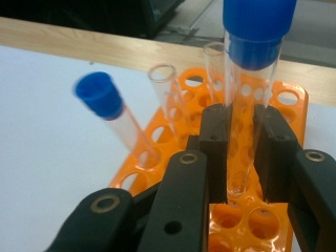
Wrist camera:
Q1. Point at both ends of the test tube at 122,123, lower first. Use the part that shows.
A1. 155,166 and 85,76

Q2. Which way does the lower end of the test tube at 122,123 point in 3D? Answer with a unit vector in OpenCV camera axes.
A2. x=0.23, y=0.52, z=0.82

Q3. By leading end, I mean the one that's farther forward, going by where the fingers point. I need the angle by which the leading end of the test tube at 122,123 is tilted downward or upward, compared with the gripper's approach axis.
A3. 49 degrees downward

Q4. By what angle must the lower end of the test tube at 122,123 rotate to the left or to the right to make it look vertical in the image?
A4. turn it 38 degrees to the left

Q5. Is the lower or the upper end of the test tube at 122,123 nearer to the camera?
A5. the upper end

